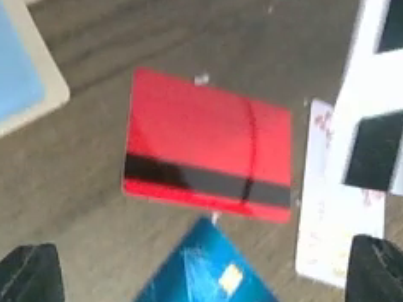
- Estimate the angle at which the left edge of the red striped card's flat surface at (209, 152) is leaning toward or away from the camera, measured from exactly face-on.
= 35 degrees toward.
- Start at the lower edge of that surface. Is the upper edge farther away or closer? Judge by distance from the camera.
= Farther away.
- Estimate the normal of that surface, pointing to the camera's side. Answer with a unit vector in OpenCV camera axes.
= [0.55, -0.19, -0.81]
